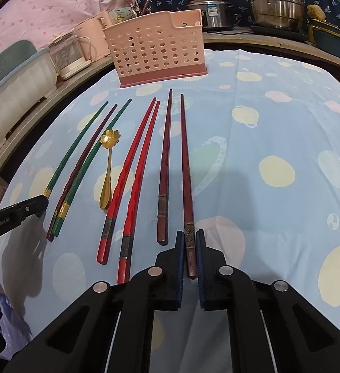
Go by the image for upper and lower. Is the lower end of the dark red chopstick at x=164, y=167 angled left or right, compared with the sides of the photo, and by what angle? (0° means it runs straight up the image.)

left by 3 deg

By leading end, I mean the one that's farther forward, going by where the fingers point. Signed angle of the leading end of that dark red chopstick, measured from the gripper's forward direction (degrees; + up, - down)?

42

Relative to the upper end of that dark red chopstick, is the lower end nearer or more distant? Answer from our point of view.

nearer

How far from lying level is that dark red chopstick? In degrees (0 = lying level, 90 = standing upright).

0 deg

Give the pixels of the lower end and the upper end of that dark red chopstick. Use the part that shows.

x=162, y=245 and x=171, y=89

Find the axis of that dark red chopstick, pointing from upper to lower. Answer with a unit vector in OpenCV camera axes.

(-0.02, 0.82, -0.58)

